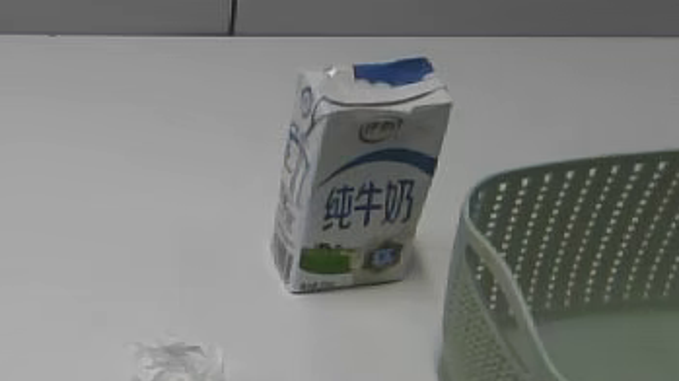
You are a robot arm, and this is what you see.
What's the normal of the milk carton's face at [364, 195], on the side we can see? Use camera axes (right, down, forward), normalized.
x=0.34, y=0.48, z=-0.81
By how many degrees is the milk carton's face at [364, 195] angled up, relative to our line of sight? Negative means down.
-31
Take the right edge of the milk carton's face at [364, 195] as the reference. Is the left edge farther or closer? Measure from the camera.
Closer
